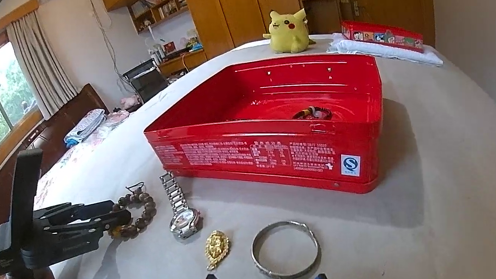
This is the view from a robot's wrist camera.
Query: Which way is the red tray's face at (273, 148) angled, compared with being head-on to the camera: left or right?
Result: Left.
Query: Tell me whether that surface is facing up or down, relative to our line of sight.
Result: Down.
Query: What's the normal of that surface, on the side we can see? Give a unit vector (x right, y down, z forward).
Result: [-0.41, 0.54, -0.74]
